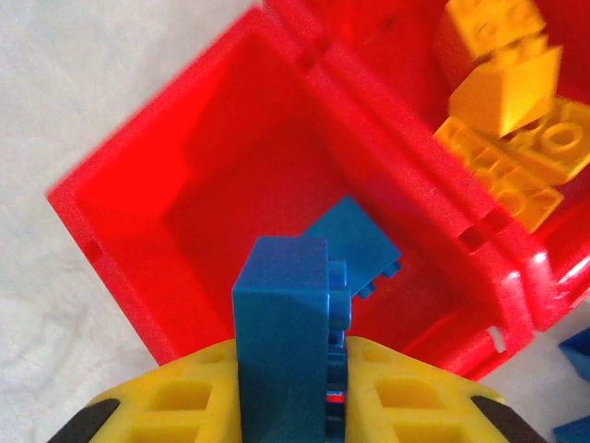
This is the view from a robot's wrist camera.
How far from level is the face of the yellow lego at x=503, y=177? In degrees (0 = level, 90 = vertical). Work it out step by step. Normal (right, down, forward): x=-0.16, y=-0.11, z=-0.98
Up: x=-0.17, y=-0.11, z=-0.98
Result: 0°
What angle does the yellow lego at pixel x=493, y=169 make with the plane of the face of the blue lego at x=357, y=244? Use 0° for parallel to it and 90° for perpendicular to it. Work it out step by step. Ends: left x=442, y=124; right x=549, y=219
Axis, right to left (right, down, forward): x=-0.67, y=-0.71, z=0.20
Other normal: x=-0.17, y=-0.10, z=-0.98
Result: 0°
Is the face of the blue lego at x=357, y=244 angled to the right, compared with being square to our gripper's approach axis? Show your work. Normal (right, down, forward): x=-0.17, y=-0.10, z=-0.98
Fingers: x=-0.02, y=-0.44, z=0.90
Result: no
